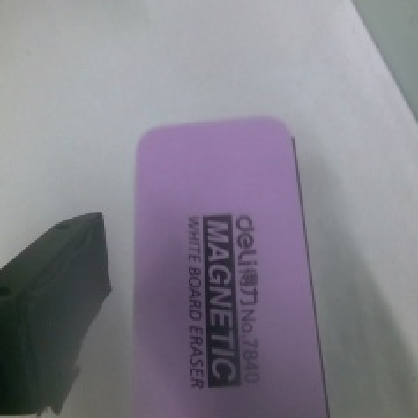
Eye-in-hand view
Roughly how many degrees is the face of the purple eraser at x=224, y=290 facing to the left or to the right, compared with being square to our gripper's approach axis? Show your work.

Normal (right, down, forward): (-0.11, -0.33, -0.94)
Fingers: (0.05, -0.32, 0.95)
Result: 5 degrees to the left

